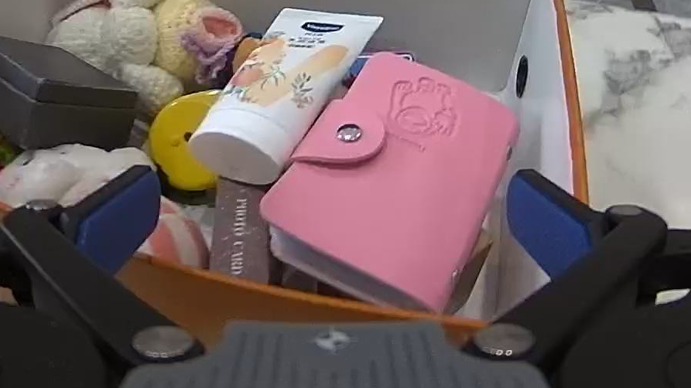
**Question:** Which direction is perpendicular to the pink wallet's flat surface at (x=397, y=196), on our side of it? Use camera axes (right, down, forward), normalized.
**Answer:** x=0.11, y=-0.53, z=-0.84

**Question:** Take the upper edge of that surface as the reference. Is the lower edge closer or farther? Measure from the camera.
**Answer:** Closer.

